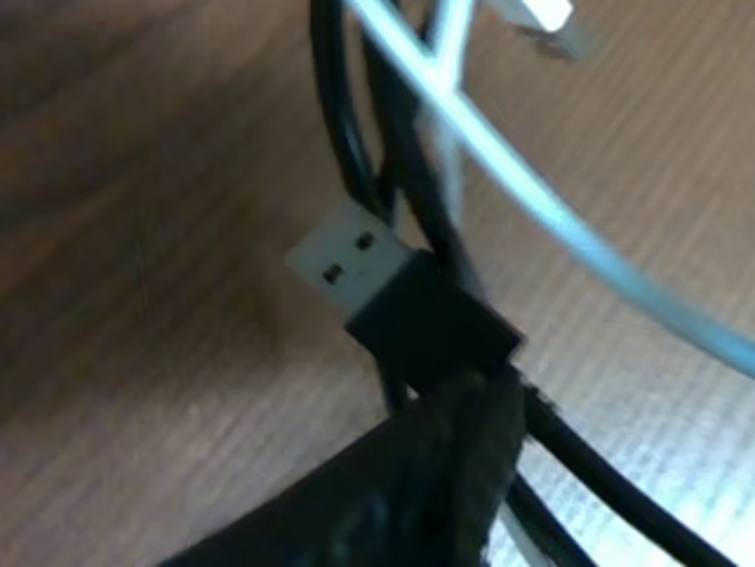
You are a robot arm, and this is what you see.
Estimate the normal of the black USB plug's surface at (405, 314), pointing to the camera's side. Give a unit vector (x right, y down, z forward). x=-0.42, y=-0.14, z=-0.90
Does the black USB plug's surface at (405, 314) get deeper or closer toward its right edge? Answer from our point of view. Closer
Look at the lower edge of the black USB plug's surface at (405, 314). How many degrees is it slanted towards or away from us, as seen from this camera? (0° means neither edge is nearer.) Towards us by 7 degrees
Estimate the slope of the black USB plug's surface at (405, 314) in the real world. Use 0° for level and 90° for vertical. 30 degrees
